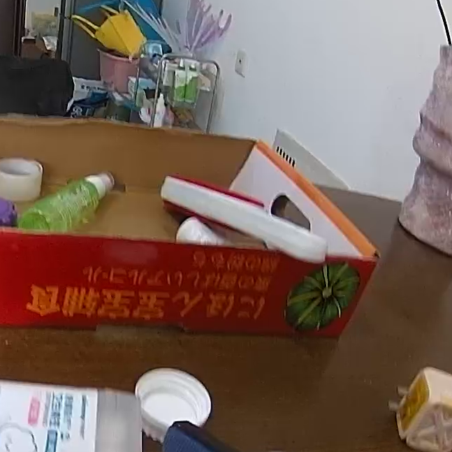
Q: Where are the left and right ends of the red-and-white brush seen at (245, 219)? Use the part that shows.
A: (162, 185) and (326, 257)
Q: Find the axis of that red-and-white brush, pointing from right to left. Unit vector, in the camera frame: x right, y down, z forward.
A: (-0.47, -0.22, 0.85)
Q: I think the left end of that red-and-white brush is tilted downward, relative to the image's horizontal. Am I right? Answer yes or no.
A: no
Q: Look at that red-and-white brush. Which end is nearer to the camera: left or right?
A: right
